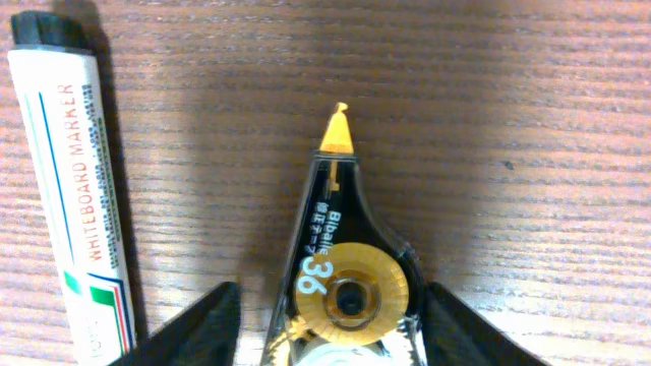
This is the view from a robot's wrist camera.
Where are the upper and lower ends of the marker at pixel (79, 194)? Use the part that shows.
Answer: (46, 12) and (110, 363)
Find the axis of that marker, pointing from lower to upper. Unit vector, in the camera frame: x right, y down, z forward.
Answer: [0.01, -0.97, -0.24]
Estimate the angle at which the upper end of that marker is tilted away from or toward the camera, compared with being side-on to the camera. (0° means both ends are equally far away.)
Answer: toward by 16 degrees
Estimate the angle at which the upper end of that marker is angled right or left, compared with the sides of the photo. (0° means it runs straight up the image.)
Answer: left by 10 degrees
